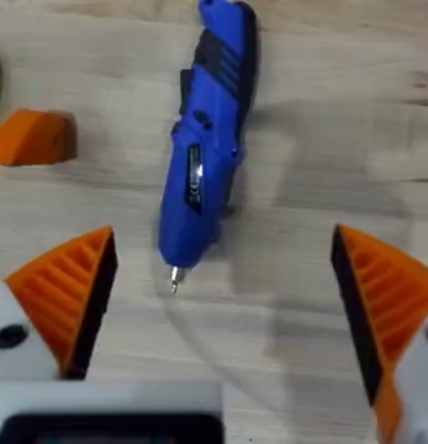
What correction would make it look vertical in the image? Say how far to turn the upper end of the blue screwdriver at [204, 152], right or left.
Turn it 12 degrees left.
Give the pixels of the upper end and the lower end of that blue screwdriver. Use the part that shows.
[236, 1] and [175, 292]
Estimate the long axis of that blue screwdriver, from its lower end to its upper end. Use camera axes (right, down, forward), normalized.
x=0.21, y=-0.97, z=-0.10
